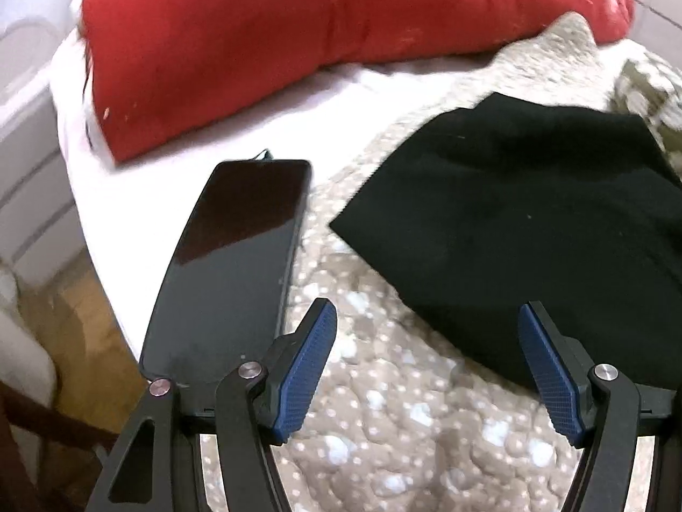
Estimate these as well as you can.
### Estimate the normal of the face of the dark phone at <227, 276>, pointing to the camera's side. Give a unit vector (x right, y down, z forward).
x=-0.04, y=-0.59, z=-0.81

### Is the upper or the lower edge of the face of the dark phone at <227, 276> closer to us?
Lower.

